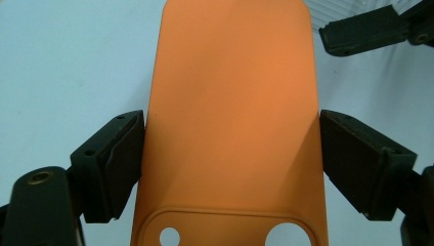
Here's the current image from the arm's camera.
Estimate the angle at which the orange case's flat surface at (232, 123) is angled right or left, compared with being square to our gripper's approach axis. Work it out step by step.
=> Normal (right, down, forward): x=0.00, y=-0.26, z=-0.97
Fingers: x=0.00, y=-0.30, z=0.95
Result: 0 degrees.
